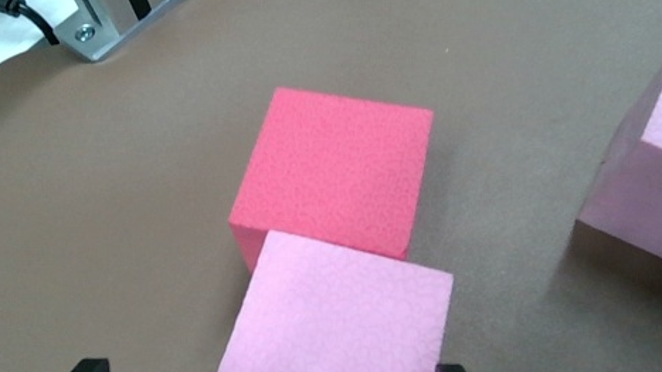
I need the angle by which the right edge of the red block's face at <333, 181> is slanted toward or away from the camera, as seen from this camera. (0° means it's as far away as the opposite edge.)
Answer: Toward the camera by 4°
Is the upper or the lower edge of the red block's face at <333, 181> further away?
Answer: The upper edge
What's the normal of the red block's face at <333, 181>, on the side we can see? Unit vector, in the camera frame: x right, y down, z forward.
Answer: (-0.07, -0.48, -0.88)
